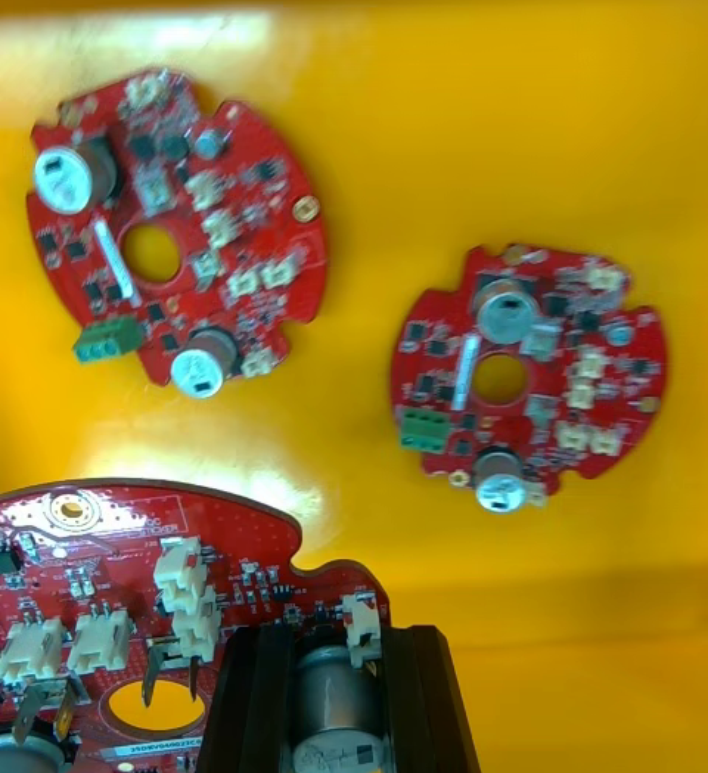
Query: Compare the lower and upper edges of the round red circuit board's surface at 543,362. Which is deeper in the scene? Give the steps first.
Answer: Normal (right, down, forward): x=-0.13, y=0.44, z=-0.89
Result: Lower.
